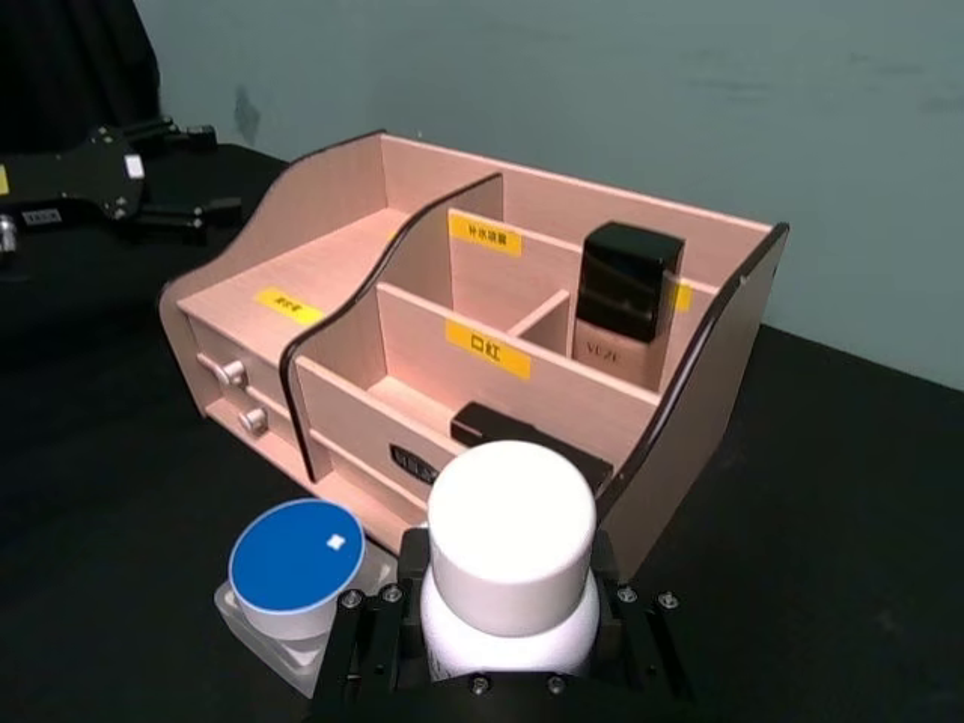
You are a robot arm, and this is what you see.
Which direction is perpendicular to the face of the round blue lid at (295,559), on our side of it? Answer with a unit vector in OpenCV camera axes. [-0.05, -0.79, -0.61]
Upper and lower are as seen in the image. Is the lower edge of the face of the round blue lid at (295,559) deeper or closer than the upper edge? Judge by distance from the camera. Closer.
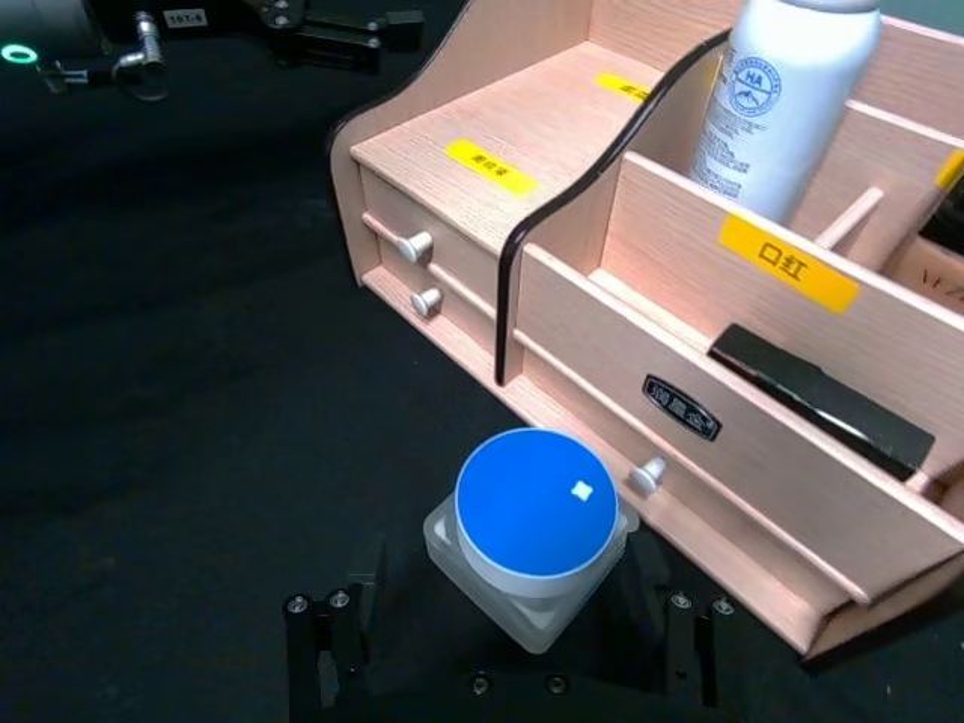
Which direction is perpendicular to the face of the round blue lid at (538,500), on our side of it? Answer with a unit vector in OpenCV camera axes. [-0.03, -0.63, -0.78]
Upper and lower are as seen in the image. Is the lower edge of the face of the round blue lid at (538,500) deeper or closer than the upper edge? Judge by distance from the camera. Closer.
